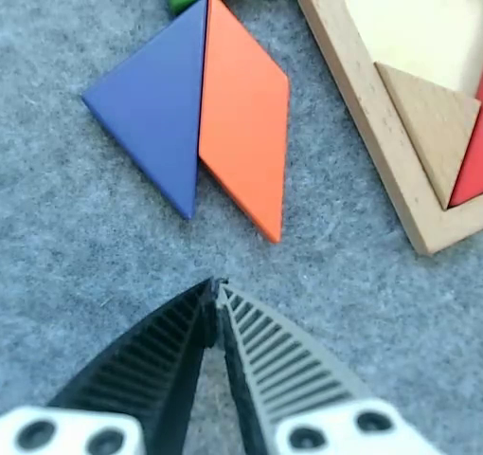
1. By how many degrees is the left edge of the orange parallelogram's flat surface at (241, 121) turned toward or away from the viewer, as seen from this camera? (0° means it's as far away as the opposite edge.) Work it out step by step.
Normal (right, down, forward): x=0.10, y=-0.04, z=-0.99
Result: toward the viewer by 6°
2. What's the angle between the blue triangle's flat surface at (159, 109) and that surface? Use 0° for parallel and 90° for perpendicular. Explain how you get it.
Normal (right, down, forward): x=0.10, y=-0.04, z=-0.99
Other normal: x=0.10, y=-0.04, z=-0.99
Result: 0°
